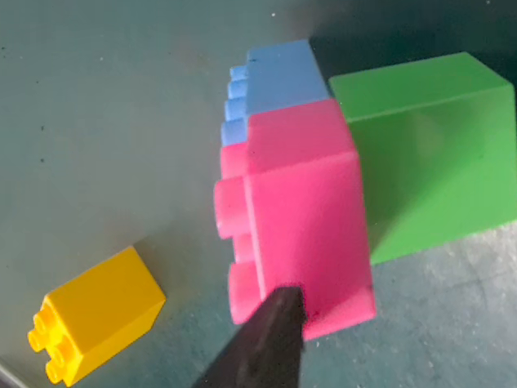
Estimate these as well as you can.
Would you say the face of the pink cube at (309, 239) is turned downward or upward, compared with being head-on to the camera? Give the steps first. Normal (right, down, forward): x=0.00, y=0.36, z=-0.93
Result: Down
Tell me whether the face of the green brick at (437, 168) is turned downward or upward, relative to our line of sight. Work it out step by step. Normal (right, down, forward): x=0.06, y=0.39, z=-0.92
Result: Down
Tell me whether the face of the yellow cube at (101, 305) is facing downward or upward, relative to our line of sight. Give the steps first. Normal (right, down, forward): x=0.30, y=-0.46, z=-0.84
Result: Up
